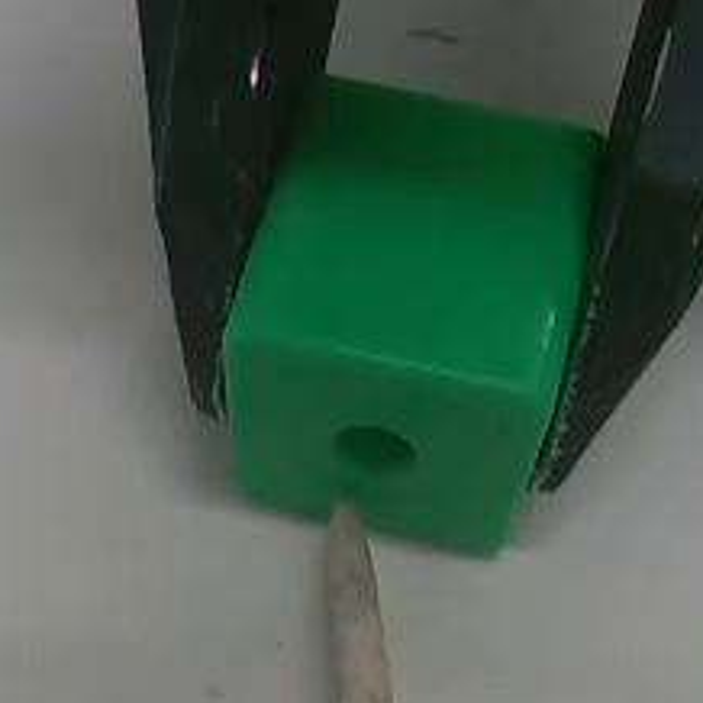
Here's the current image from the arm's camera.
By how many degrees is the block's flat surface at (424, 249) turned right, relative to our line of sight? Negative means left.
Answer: 6
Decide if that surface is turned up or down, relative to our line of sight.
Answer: Up
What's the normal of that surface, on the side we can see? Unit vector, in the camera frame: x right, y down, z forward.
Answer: [0.04, -0.58, -0.82]
